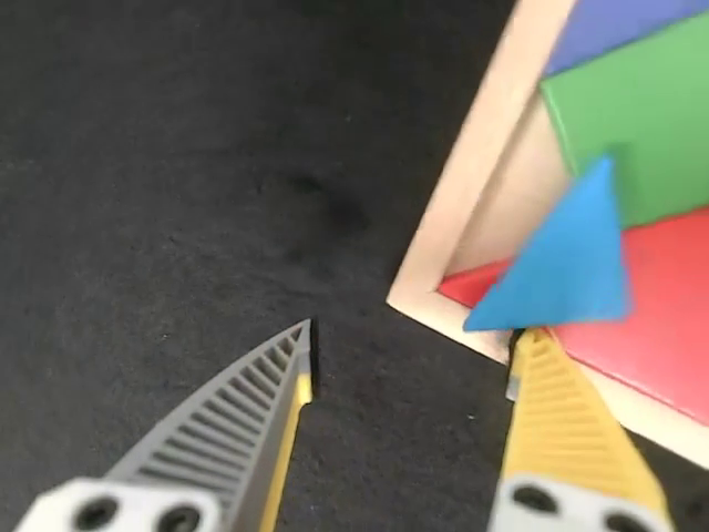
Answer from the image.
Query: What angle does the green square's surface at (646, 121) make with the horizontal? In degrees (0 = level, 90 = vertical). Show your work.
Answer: Normal (right, down, forward): x=-0.29, y=0.29, z=-0.91
Up: x=-0.25, y=0.25, z=-0.93
Result: 3 degrees
